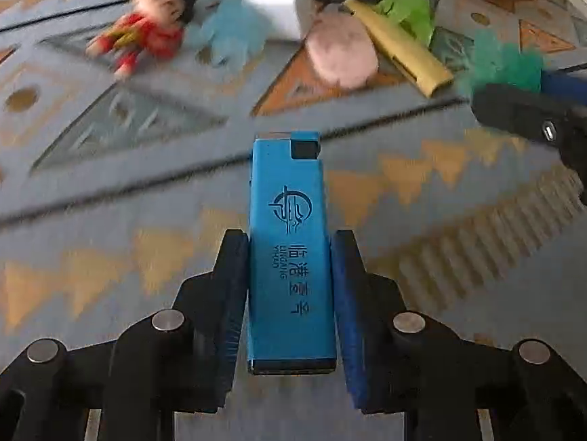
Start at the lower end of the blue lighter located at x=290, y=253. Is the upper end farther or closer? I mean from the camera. farther
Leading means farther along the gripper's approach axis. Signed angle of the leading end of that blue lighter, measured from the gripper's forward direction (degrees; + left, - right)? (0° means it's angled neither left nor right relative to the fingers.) 1
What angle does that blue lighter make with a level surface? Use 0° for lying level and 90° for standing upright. 2 degrees
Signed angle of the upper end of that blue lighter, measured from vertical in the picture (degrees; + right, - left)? -1
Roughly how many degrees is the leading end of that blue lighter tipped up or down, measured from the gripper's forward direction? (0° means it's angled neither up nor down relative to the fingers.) up by 34 degrees
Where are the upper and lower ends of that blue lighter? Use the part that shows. x=287, y=131 and x=293, y=375
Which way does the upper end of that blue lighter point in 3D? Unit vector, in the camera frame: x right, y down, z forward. x=-0.03, y=-0.87, z=0.48
